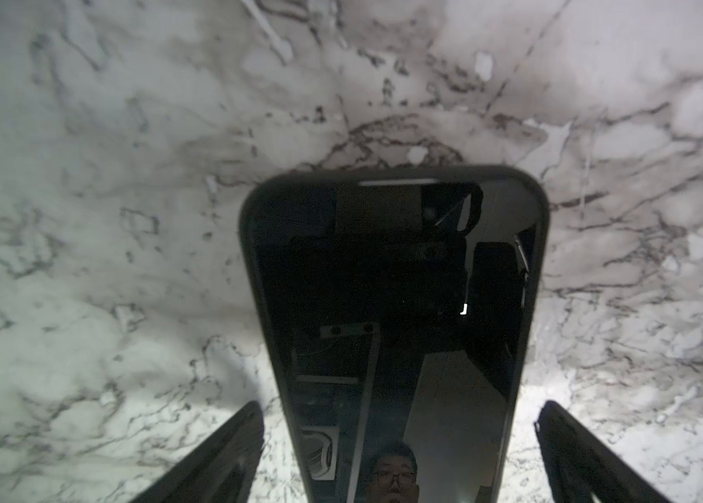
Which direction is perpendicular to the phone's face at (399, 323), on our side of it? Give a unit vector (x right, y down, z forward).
(-0.07, 0.35, -0.94)
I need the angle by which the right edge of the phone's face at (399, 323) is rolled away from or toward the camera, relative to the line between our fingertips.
4° away.
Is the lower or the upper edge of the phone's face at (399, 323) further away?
Lower.
